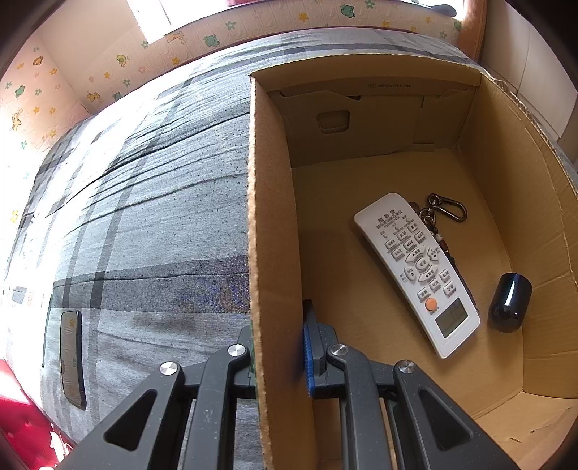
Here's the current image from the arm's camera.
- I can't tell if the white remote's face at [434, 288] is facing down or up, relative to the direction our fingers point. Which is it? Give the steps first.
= Normal (right, down, forward): [-0.17, -0.35, -0.92]
Fingers: [-0.03, -0.20, 0.98]
Result: Up
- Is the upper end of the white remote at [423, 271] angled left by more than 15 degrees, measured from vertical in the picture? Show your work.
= Ends: upper [372, 200]; lower [463, 346]
Result: Yes
